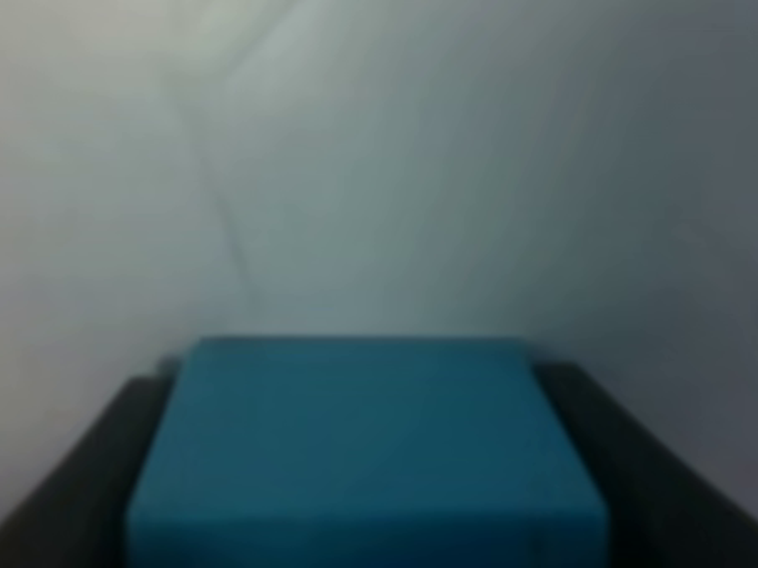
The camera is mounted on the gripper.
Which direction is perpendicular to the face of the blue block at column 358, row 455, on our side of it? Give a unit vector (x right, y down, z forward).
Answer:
[0.03, -0.90, -0.44]
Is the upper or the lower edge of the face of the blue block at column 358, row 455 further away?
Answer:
upper
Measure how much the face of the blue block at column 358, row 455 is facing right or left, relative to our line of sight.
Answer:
right by 3°
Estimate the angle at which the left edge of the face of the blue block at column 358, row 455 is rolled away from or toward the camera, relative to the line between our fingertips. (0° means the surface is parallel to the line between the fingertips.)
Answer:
0°
